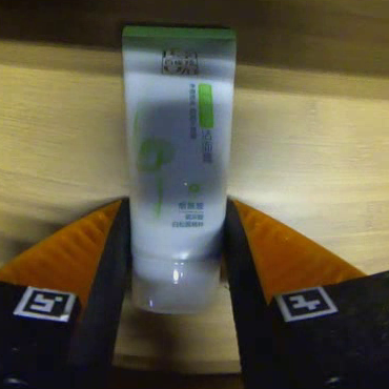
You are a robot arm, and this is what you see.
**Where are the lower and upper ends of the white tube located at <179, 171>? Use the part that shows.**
<177, 313> and <180, 27>

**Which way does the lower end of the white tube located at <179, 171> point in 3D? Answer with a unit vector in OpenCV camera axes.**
[-0.01, 0.97, 0.22]

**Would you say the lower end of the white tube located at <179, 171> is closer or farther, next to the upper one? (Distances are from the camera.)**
farther

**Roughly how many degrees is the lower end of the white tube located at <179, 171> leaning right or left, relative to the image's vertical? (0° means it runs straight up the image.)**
1° left

